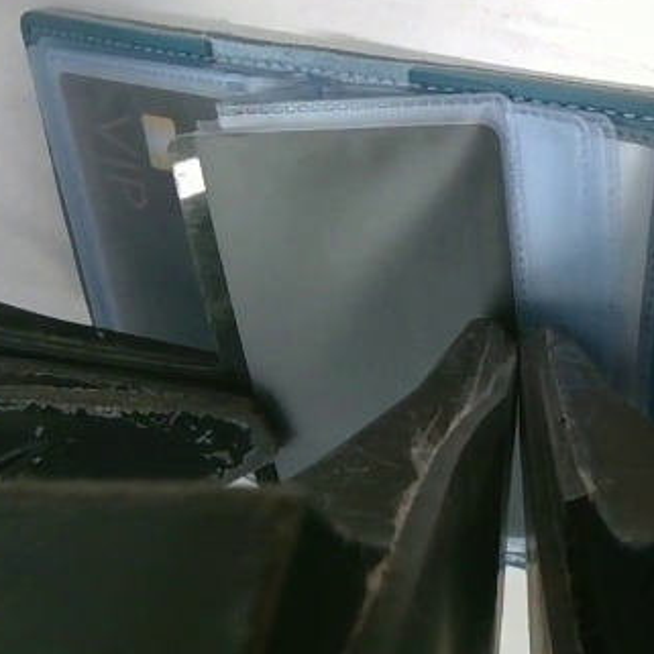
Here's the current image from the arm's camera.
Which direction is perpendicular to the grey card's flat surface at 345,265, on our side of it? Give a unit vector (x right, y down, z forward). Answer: (-0.39, 0.47, -0.79)
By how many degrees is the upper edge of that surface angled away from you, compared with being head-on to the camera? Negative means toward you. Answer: -27
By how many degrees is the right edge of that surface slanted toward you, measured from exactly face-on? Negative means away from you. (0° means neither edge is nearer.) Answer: 25
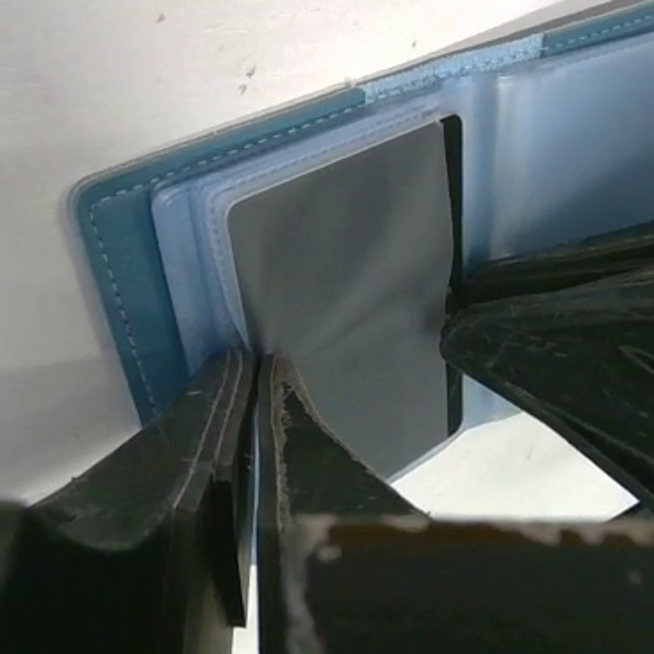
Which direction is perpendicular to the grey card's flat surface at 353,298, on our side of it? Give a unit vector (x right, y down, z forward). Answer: (0.58, 0.41, -0.70)
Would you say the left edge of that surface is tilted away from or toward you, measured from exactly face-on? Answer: Toward me
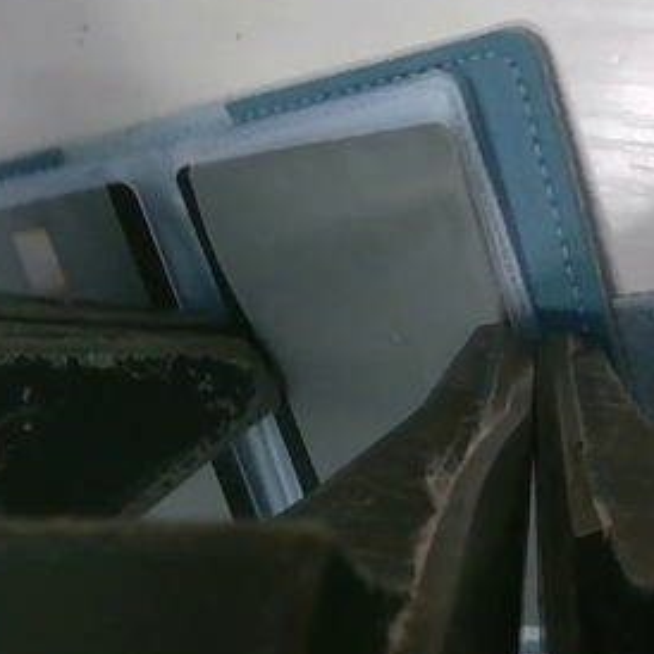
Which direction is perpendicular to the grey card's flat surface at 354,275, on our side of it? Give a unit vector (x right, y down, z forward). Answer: (-0.59, 0.37, -0.71)
